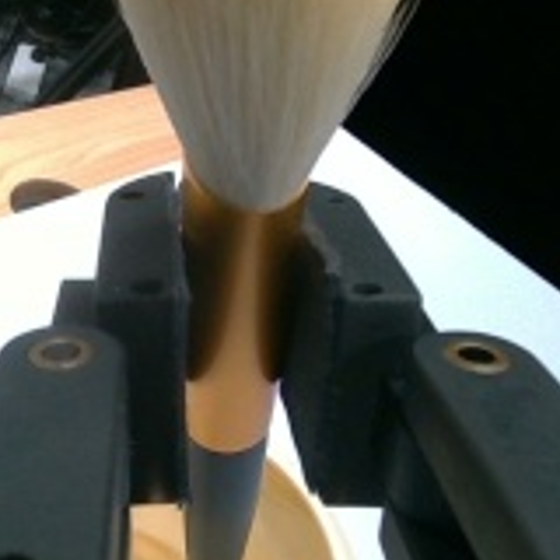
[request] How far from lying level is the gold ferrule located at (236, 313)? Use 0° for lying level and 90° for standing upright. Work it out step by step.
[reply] Ends: lower (231, 453); upper (242, 173)
Axis, upper to lower (right, down, forward): (-0.06, 0.88, 0.46)
Up: (0.38, -0.72, -0.59)
Result: 68°
